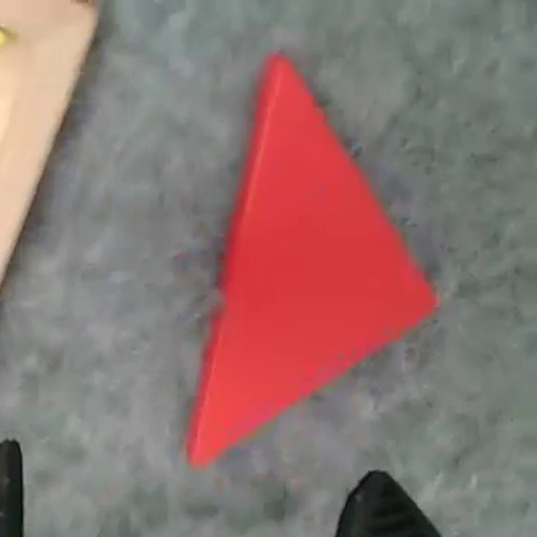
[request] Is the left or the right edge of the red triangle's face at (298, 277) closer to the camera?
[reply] The left edge
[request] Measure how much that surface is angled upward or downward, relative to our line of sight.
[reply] 17 deg downward
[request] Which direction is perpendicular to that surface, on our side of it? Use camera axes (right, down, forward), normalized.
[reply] [0.26, 0.27, -0.93]
